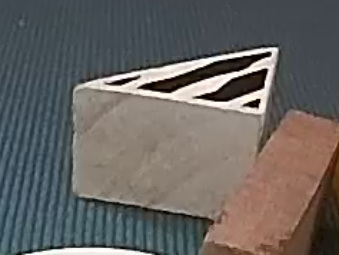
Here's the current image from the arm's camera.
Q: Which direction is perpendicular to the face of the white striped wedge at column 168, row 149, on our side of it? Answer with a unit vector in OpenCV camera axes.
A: [-0.24, 0.42, -0.88]
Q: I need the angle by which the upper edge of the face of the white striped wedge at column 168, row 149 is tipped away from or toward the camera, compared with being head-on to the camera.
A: 27° toward the camera
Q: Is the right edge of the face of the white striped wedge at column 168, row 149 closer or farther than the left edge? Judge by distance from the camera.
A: closer
